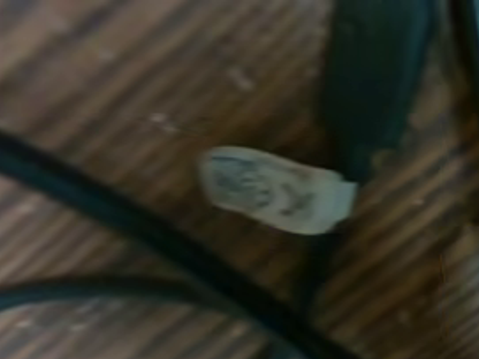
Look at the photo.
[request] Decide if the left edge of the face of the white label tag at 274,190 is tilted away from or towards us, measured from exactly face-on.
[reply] away from us
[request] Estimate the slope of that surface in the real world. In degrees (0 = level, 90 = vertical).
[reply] 3 degrees
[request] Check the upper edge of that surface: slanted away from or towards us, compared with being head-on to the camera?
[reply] towards us
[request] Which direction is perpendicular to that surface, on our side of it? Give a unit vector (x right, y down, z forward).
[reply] (-0.35, 0.25, -0.90)
